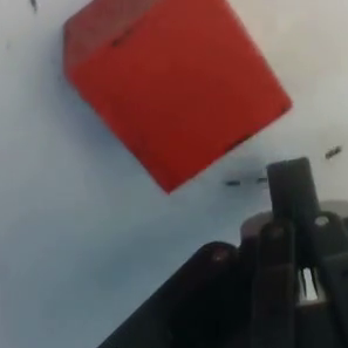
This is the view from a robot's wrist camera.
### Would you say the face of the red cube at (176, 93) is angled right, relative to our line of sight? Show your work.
Normal (right, down, forward): (0.12, 0.50, -0.85)
Result: yep

